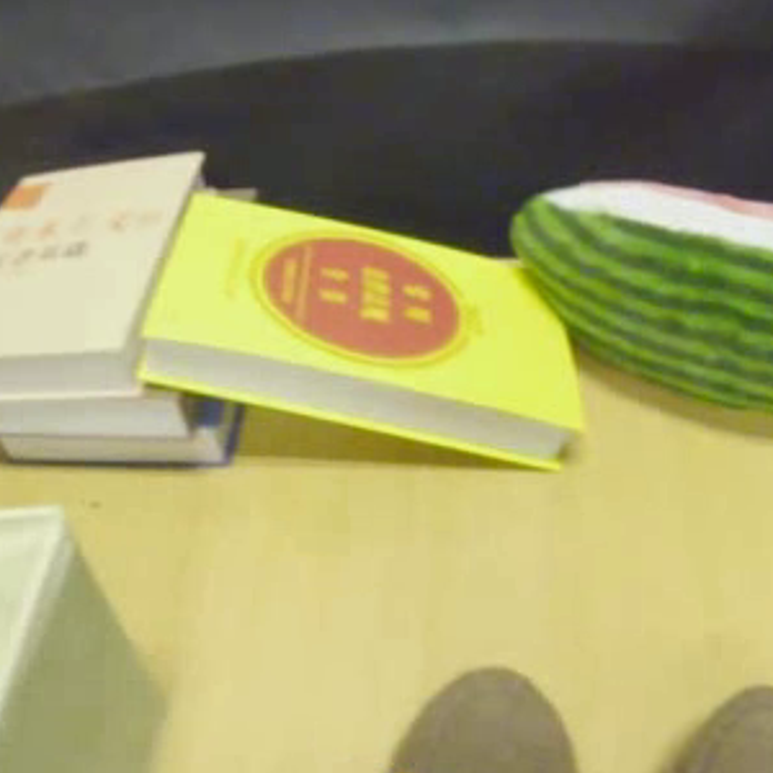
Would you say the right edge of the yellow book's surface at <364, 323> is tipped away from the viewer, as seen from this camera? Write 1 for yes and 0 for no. 1
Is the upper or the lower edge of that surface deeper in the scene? Upper
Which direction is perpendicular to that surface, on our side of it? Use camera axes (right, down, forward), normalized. (0.28, -0.70, -0.65)
